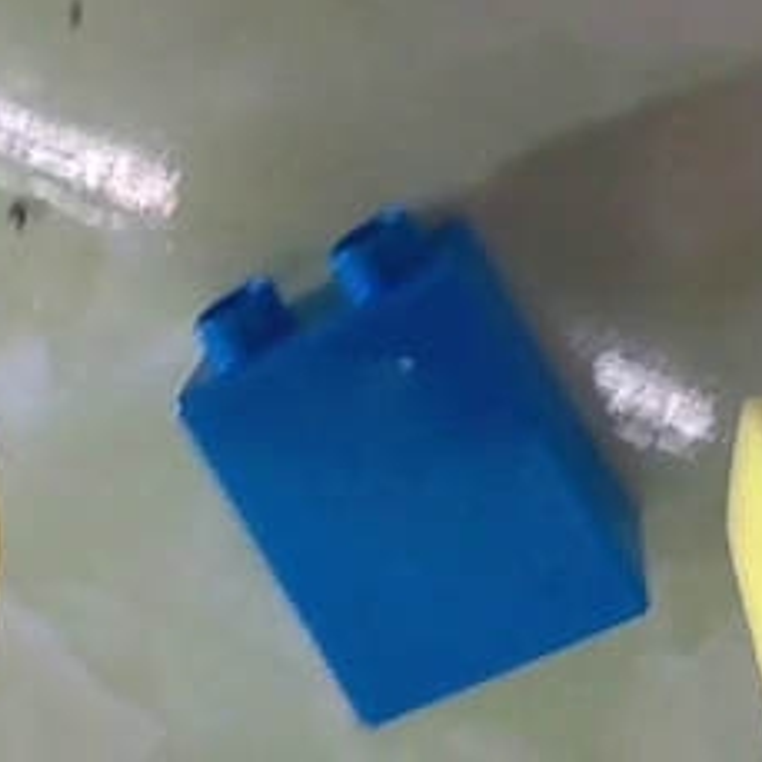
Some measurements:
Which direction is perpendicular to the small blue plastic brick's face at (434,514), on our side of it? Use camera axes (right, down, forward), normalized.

[-0.09, 0.47, -0.88]

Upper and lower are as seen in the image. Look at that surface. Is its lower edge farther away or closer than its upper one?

farther away

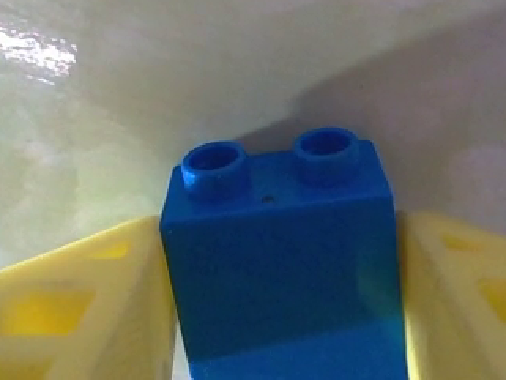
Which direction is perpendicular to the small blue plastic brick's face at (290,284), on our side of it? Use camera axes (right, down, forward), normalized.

[0.01, 0.49, -0.87]

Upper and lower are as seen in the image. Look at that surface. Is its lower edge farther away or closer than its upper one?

farther away

